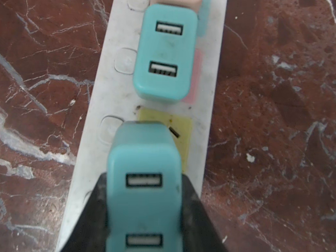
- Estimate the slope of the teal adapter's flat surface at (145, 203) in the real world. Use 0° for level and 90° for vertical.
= 5°.
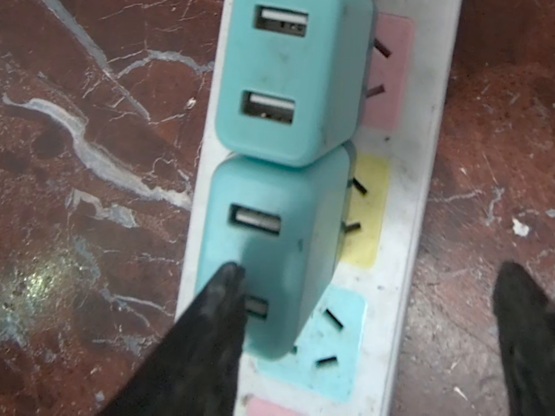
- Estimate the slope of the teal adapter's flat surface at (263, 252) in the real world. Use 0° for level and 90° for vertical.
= 1°.
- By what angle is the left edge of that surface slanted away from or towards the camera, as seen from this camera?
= 24° away from the camera.
